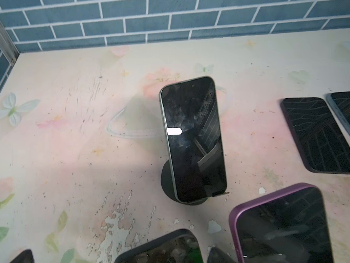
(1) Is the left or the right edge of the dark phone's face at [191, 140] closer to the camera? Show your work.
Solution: Normal (right, down, forward): x=0.33, y=0.02, z=-0.94
Result: the left edge
